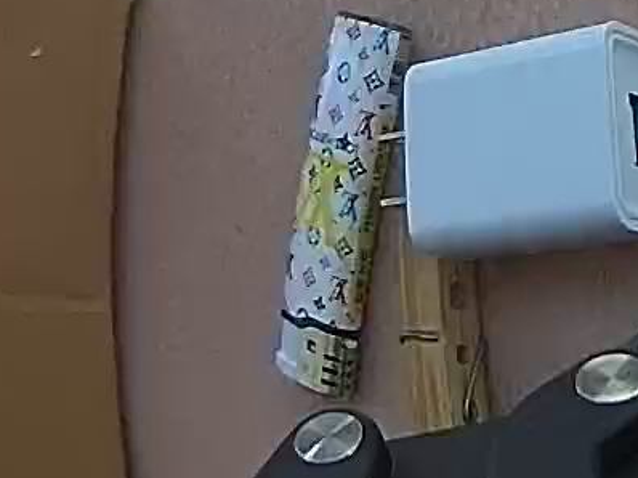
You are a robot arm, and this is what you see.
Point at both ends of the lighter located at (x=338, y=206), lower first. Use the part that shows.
(x=320, y=396) and (x=372, y=18)

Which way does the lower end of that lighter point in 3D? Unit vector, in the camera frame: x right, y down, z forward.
[-0.18, 0.97, 0.14]

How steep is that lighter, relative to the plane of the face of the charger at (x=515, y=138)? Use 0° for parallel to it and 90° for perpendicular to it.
1 deg

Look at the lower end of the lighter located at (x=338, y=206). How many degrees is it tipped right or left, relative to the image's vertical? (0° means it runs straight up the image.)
8 deg left

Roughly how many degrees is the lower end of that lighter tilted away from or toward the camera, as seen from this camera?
6 deg away from the camera

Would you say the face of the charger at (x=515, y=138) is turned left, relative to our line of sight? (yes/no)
yes

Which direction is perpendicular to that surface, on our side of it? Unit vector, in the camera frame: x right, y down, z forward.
[-0.75, -0.05, -0.66]

